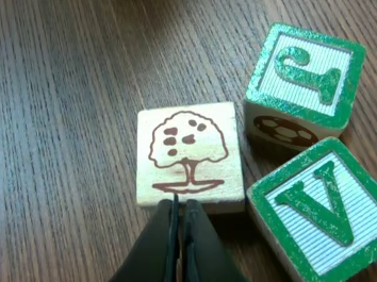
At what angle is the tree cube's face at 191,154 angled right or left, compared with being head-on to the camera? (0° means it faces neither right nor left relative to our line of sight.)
8° left
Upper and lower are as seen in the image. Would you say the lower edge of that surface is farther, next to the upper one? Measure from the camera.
no
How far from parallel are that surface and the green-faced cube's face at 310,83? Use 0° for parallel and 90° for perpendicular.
3°
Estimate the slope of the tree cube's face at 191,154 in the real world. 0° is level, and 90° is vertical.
3°
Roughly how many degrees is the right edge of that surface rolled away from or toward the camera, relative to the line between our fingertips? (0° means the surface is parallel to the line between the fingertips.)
9° toward
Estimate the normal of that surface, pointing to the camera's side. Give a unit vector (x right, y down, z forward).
[-0.13, -0.32, -0.94]
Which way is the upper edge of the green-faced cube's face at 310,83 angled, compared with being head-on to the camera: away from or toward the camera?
away
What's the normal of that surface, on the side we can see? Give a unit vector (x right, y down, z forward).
[-0.17, -0.28, -0.94]
